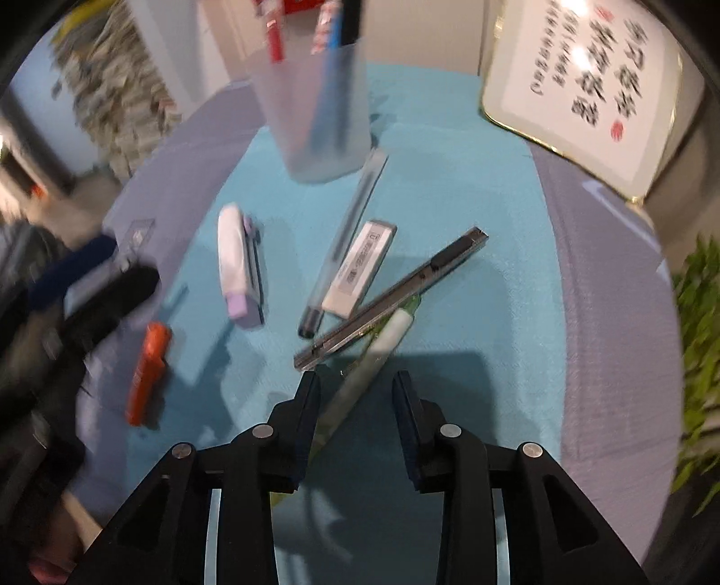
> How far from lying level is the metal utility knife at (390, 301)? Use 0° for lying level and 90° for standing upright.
0 degrees.
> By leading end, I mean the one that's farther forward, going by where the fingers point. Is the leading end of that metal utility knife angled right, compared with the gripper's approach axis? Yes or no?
Yes.
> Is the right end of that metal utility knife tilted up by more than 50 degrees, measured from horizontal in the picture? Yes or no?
No.
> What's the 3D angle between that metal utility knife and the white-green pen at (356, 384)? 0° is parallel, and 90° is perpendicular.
19 degrees.
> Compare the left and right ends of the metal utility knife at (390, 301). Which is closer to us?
The left end.
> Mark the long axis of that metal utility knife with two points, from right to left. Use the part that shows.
(484, 231) and (295, 369)
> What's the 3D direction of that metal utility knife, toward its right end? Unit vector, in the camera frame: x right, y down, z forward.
x=0.81, y=-0.56, z=0.18
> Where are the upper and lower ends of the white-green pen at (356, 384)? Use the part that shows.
(408, 309) and (303, 456)
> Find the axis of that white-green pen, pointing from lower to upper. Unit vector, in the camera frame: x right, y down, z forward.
x=0.57, y=-0.78, z=0.25
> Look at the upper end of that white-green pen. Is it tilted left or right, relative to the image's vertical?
Right.
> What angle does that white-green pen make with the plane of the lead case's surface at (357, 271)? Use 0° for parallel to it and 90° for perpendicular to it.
3 degrees.
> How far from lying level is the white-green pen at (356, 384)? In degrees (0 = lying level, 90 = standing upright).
3 degrees.
